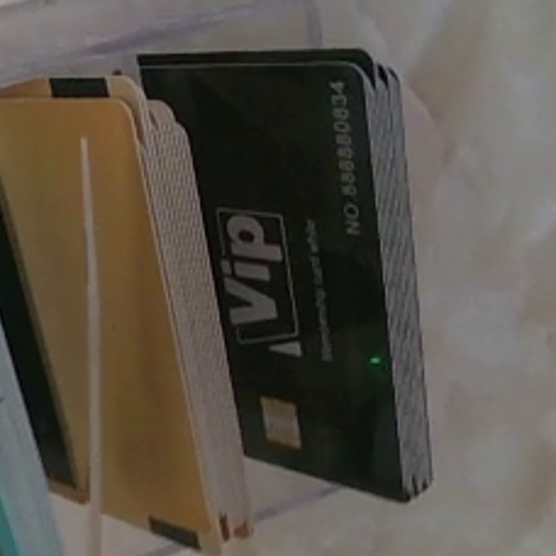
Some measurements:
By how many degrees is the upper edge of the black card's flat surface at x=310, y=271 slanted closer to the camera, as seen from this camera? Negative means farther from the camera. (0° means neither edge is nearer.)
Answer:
29
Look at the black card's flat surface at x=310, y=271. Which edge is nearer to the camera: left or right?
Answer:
right
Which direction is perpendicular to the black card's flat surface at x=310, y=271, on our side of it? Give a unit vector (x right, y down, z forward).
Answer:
[-0.45, 0.44, -0.77]
